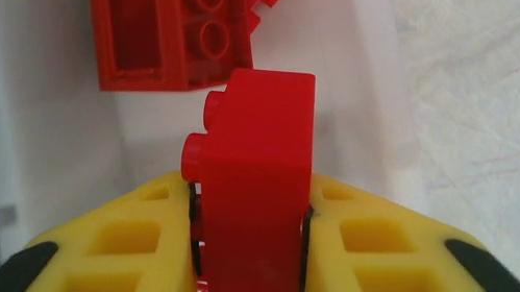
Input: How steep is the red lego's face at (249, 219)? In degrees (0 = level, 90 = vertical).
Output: 17°
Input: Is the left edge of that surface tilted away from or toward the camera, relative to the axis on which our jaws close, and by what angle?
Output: Away by 6°
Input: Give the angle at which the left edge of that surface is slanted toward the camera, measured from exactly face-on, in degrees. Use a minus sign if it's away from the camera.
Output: -7
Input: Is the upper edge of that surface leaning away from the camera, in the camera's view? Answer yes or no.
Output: No
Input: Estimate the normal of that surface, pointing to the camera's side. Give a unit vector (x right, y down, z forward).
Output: (-0.07, 0.52, -0.85)
